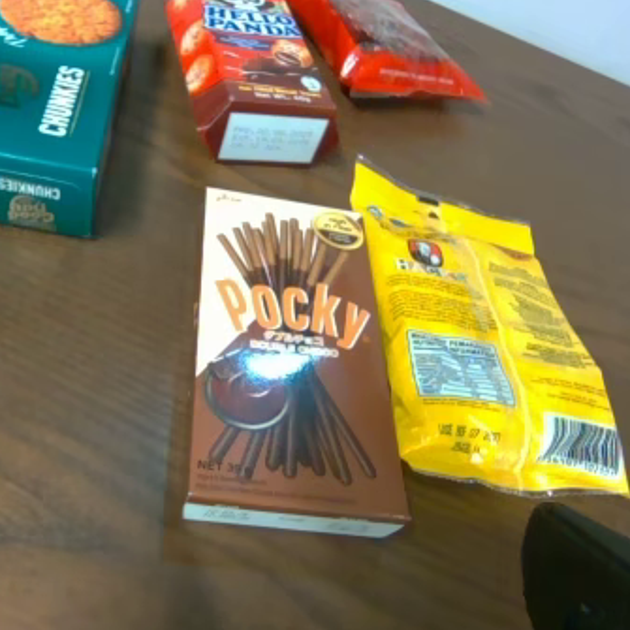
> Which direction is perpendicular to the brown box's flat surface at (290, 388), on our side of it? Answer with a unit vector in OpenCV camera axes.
(0.31, -0.57, -0.76)
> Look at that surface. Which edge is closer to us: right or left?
Left.
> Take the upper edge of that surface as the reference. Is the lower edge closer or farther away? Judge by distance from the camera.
Closer.
